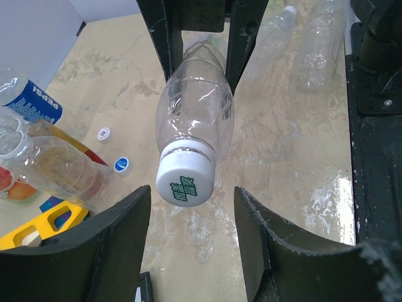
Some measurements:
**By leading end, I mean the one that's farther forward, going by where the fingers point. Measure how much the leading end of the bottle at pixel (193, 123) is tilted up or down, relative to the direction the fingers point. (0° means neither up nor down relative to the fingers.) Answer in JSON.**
{"direction": "up", "degrees": 8}

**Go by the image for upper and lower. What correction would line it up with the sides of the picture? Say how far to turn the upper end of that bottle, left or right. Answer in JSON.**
{"turn": "left", "degrees": 9}

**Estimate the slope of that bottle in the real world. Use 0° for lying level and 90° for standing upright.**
6°

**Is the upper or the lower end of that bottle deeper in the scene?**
upper

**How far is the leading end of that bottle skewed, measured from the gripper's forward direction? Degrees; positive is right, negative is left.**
6

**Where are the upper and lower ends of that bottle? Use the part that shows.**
(207, 34) and (181, 206)

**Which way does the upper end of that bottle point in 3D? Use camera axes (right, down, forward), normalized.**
[0.10, -0.82, 0.57]

